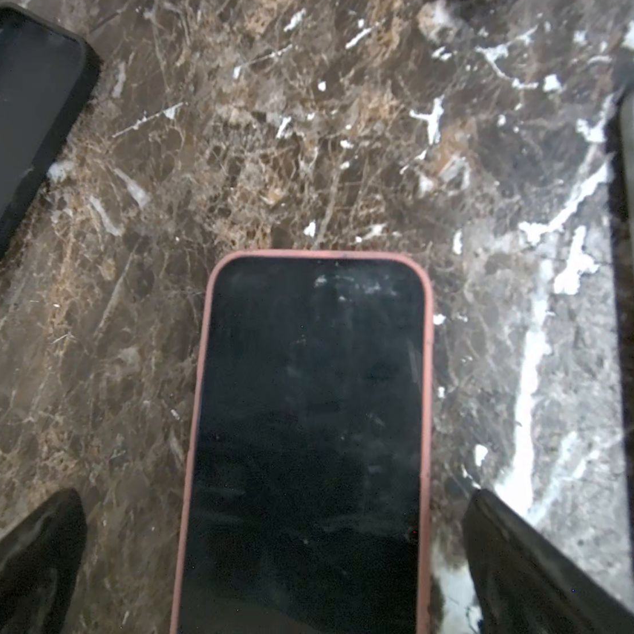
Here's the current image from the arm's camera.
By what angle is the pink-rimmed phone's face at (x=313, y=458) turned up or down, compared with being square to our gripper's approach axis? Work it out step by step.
Normal (right, down, forward): x=-0.16, y=-0.07, z=-0.98
Fingers: x=-0.11, y=-0.51, z=0.85
Result: 35 deg up
